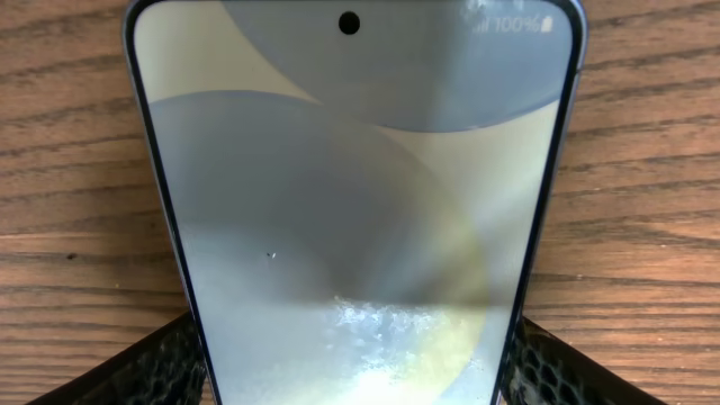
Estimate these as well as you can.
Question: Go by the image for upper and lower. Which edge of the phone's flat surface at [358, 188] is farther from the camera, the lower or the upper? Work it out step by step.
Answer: Normal (right, down, forward): (-0.01, 0.39, -0.92)
Result: lower

